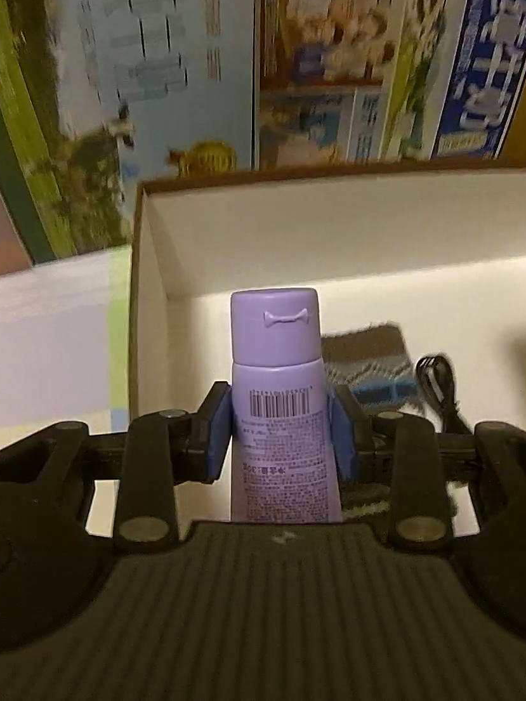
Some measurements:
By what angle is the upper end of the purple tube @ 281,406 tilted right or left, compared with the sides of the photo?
1° left.

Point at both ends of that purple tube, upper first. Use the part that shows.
278,288 and 284,524

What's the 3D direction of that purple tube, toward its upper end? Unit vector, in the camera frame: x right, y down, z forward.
(-0.01, -0.98, 0.20)

